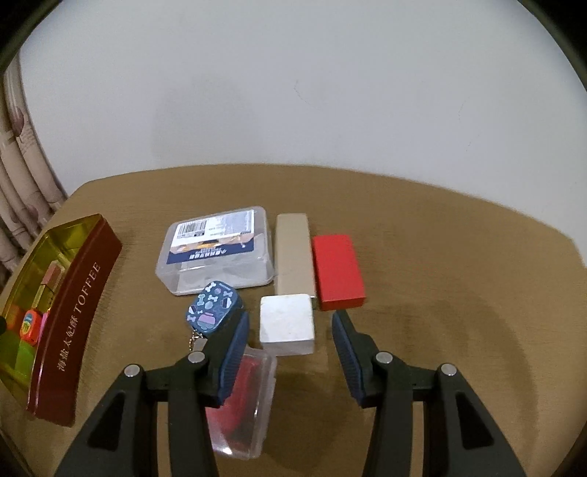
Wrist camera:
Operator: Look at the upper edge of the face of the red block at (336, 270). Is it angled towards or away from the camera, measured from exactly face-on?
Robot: Away from the camera
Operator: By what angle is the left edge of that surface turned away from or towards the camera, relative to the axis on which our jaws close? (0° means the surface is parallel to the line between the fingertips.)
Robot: Away from the camera by 5°
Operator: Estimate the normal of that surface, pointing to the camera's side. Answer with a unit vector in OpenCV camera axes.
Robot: x=-0.07, y=-0.68, z=-0.73
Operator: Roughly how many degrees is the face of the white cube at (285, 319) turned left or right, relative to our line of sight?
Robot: Left by 5°
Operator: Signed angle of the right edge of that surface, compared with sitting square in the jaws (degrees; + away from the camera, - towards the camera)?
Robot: -4
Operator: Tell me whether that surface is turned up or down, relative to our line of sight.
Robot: Up
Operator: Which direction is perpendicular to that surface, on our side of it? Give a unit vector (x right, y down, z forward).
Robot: x=-0.06, y=-0.67, z=-0.74
